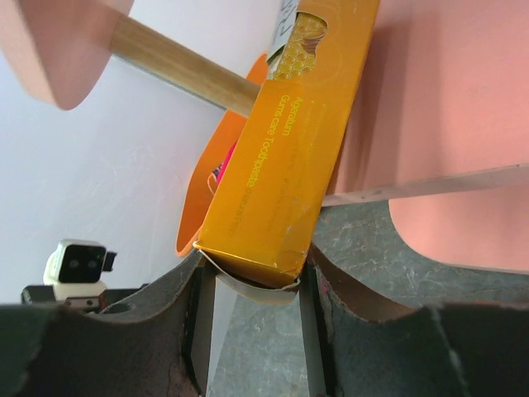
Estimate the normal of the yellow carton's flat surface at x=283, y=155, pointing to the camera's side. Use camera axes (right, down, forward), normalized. (-0.02, -0.41, -0.91)
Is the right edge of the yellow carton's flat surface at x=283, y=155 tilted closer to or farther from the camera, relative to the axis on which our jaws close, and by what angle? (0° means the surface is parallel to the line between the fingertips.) 1 deg closer to the camera
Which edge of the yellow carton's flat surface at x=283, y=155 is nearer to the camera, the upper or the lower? the lower edge
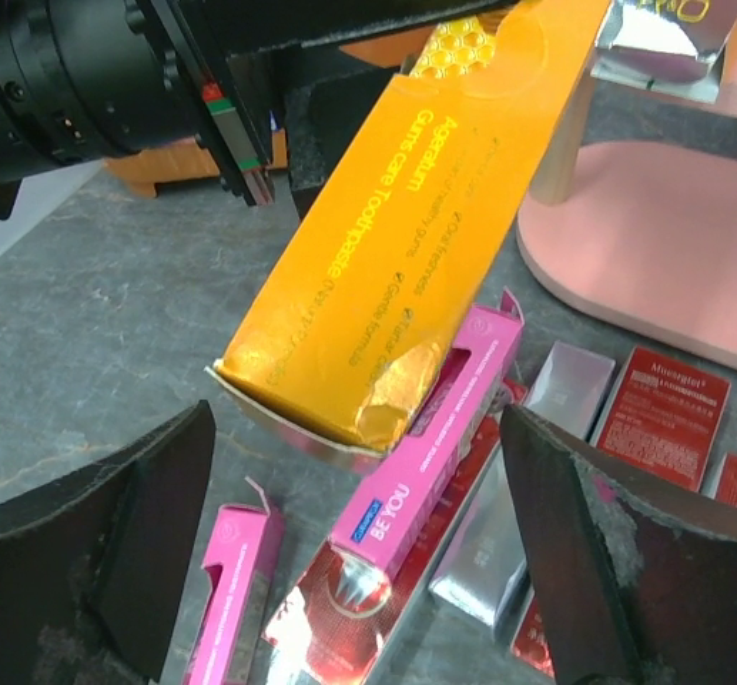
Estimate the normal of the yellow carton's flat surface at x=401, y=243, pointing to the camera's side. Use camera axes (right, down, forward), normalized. (0.02, -0.32, -0.95)
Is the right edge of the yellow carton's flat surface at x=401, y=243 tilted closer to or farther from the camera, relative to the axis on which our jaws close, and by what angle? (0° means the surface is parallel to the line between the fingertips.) 1 deg farther from the camera
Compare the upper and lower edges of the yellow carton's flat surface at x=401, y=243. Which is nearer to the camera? the lower edge
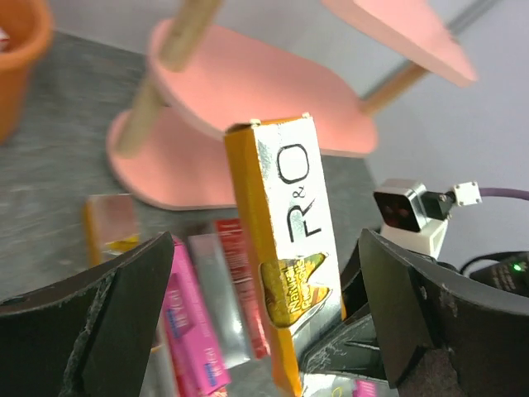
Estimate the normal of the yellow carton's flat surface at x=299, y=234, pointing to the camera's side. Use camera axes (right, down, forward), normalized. (0.46, 0.13, -0.88)
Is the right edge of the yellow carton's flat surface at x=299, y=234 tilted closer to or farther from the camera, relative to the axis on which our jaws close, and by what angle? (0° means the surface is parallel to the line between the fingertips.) 29 deg farther from the camera
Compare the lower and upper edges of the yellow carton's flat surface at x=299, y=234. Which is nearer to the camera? the upper edge
